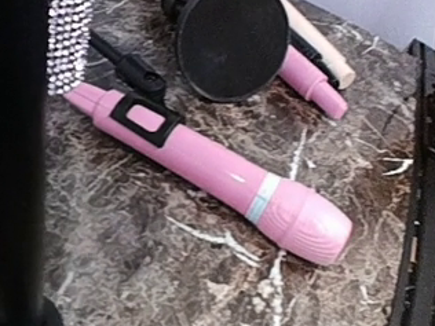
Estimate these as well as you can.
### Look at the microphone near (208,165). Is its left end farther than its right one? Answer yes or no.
yes

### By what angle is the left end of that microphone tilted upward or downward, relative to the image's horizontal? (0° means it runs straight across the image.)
32° up

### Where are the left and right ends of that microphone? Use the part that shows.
(71,83) and (342,253)

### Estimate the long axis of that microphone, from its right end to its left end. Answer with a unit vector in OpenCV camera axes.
(-0.84, -0.51, 0.15)

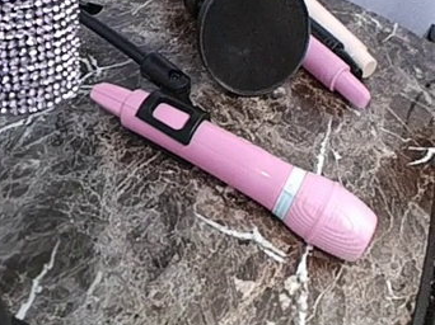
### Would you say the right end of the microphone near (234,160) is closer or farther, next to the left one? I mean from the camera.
closer

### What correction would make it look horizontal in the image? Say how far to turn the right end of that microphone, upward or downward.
turn it 30° up

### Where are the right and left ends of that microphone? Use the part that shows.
(368,245) and (94,85)

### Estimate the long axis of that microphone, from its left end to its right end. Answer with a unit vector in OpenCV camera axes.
(0.85, 0.48, -0.21)

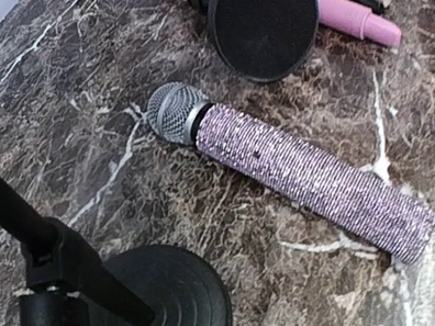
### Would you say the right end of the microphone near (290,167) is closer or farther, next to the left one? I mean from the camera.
closer

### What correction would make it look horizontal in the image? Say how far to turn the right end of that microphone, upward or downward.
turn it 28° up

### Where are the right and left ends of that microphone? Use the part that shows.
(426,244) and (149,99)

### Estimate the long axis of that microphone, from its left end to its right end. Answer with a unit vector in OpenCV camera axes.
(0.81, 0.43, -0.40)

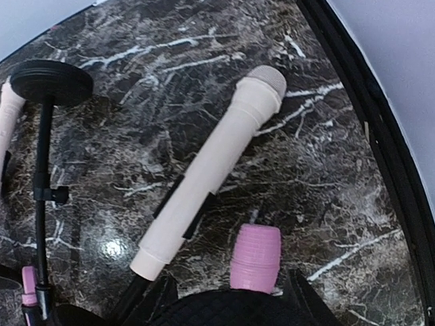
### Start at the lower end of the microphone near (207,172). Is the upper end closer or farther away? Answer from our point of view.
farther away

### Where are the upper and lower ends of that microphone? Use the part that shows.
(275,68) and (139,275)

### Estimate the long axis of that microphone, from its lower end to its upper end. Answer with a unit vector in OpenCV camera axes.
(0.53, -0.81, 0.25)

